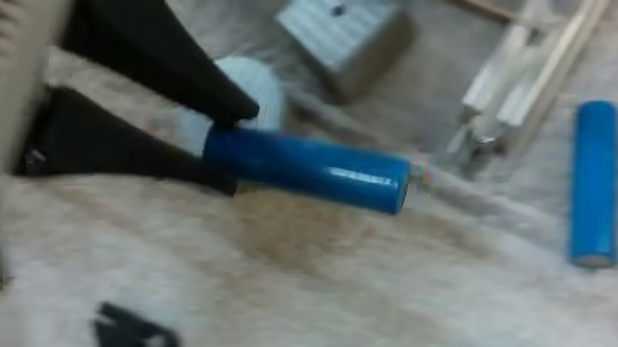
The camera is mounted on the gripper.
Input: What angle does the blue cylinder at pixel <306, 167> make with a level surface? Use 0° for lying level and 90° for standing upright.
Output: 6°
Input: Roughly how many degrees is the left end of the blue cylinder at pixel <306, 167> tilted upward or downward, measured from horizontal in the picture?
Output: up by 13°
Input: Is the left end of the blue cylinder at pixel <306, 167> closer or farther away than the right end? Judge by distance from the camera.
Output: farther away
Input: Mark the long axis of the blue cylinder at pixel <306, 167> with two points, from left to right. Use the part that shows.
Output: <205, 144> and <406, 190>
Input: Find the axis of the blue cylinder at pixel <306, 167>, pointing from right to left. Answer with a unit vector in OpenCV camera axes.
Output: [-0.94, -0.21, 0.28]
